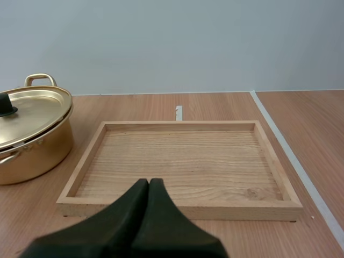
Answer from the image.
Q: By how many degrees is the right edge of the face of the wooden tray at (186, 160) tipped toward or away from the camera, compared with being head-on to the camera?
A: 0°
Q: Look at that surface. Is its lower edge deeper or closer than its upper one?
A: closer
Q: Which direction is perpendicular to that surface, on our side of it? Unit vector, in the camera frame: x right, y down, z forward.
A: (-0.04, -0.80, -0.60)
